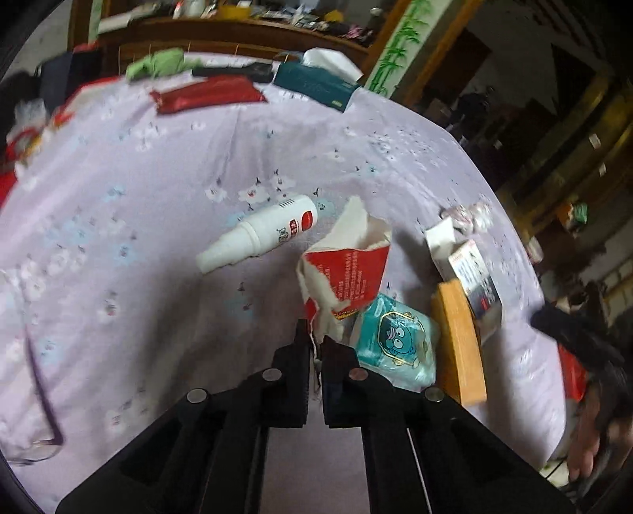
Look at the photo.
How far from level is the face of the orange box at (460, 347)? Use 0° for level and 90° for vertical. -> 12°
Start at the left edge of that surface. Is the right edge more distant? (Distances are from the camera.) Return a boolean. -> True
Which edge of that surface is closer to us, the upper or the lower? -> The lower edge
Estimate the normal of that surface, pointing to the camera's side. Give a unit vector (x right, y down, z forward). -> [0.14, -0.47, -0.87]
